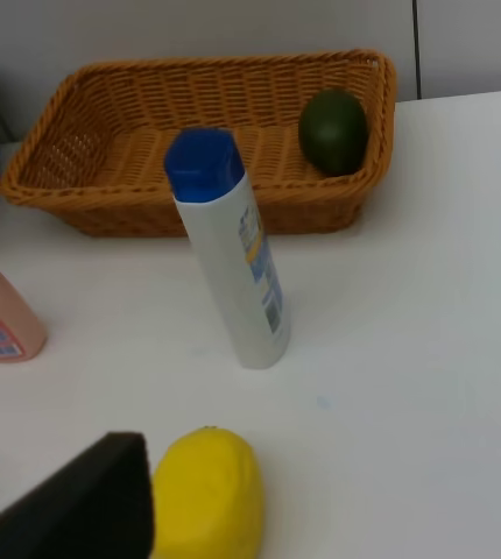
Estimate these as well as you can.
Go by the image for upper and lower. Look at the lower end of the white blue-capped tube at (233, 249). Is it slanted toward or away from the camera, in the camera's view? Away from the camera
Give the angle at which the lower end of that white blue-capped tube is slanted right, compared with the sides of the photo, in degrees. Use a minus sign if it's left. 19
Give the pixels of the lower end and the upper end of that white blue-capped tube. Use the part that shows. (272, 366) and (192, 128)
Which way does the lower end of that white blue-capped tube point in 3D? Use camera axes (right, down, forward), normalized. x=0.22, y=0.69, z=0.69
